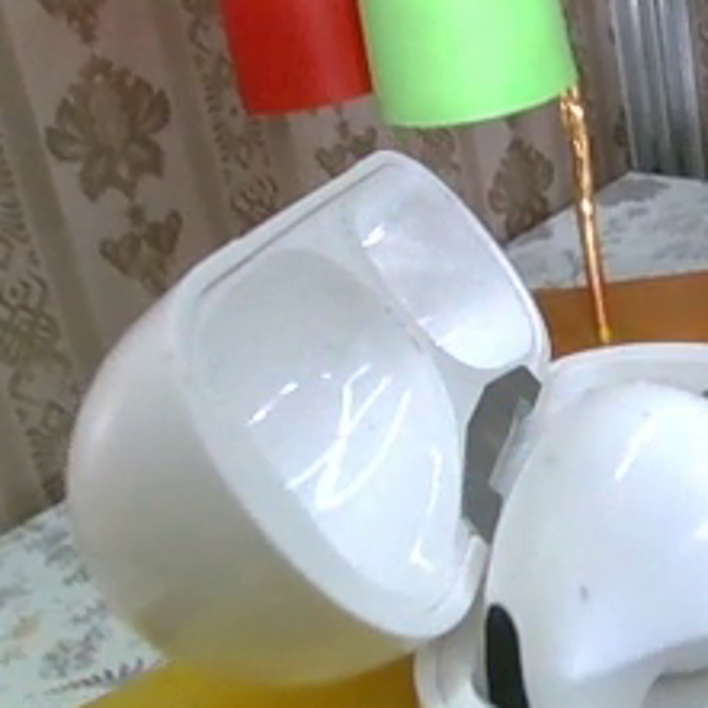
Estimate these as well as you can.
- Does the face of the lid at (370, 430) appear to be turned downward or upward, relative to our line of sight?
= Up
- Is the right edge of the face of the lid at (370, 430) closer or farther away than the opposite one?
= Farther away
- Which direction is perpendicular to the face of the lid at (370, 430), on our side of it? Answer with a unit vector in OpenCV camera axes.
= [0.64, -0.67, -0.38]
